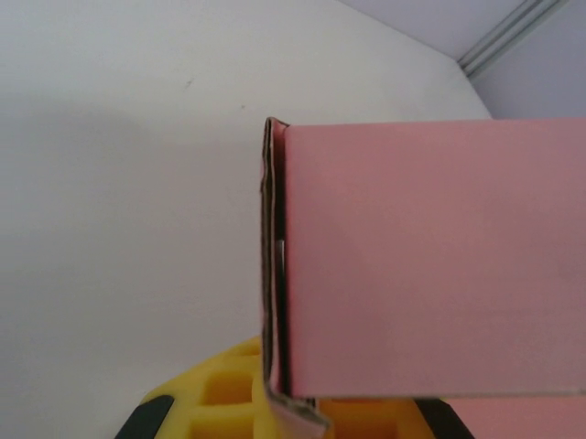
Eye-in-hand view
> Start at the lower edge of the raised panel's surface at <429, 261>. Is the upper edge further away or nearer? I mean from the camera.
further away
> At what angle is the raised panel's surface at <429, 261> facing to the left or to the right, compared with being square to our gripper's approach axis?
right by 1°
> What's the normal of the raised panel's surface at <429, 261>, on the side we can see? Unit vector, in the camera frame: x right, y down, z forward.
(0.00, -0.26, -0.97)
